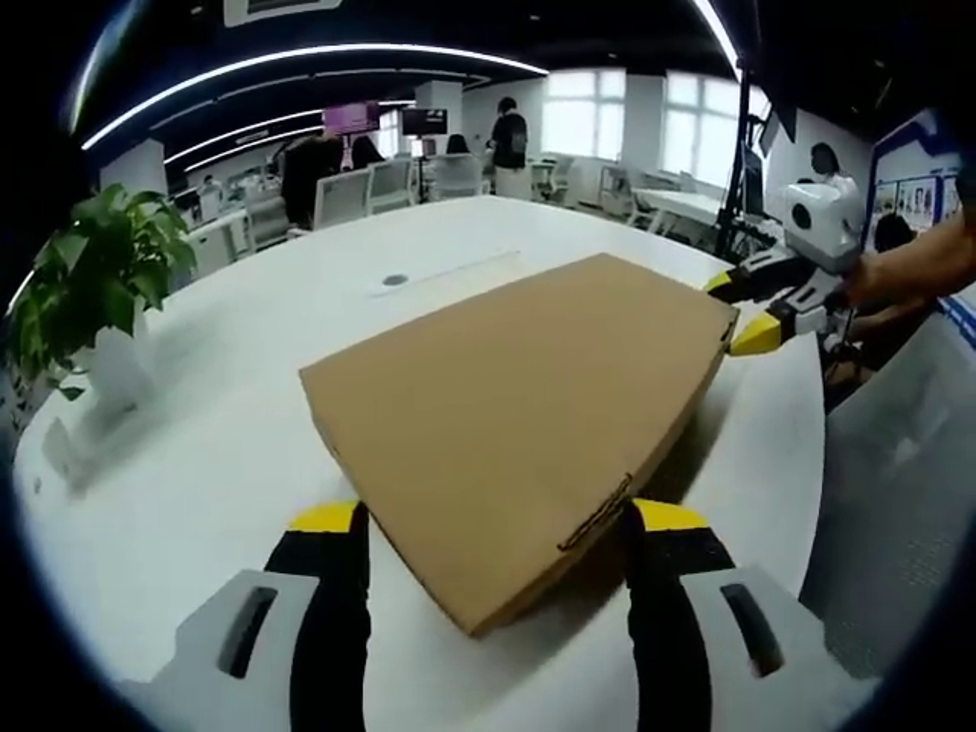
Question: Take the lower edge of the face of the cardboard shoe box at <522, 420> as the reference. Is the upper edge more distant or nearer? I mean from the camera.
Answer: More distant

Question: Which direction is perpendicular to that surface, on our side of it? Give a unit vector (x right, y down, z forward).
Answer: [-0.02, -0.77, -0.64]

